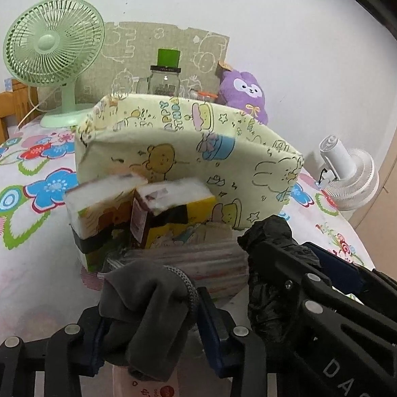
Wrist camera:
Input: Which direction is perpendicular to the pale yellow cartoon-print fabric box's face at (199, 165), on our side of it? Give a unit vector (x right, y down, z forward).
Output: (0.24, 0.62, -0.75)
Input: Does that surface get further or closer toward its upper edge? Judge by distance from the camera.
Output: closer
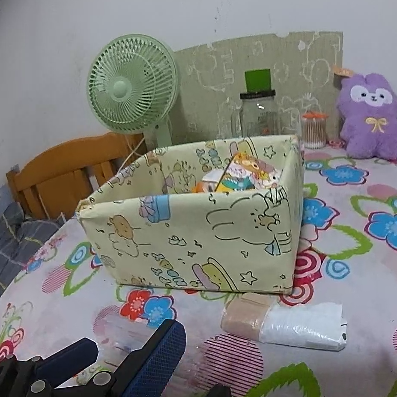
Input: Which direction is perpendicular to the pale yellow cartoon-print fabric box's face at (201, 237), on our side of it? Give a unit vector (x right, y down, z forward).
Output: (-0.33, 0.47, -0.82)
